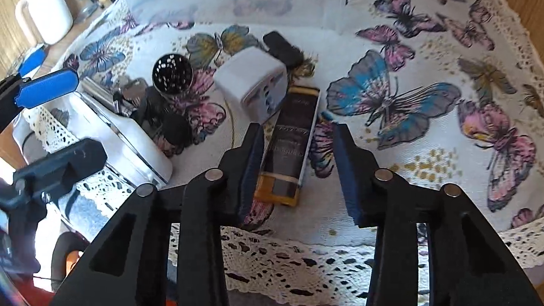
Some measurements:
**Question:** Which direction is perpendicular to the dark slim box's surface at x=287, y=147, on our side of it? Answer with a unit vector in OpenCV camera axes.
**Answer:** x=-0.14, y=-0.30, z=-0.94

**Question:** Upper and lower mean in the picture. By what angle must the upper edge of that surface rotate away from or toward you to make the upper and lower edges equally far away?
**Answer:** turn it 19 degrees toward me

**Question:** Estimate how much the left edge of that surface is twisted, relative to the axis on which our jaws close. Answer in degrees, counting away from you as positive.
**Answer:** 3

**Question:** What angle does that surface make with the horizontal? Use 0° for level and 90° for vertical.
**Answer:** 5 degrees

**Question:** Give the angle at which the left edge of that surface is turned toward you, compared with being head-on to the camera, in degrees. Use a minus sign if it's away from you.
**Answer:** -5

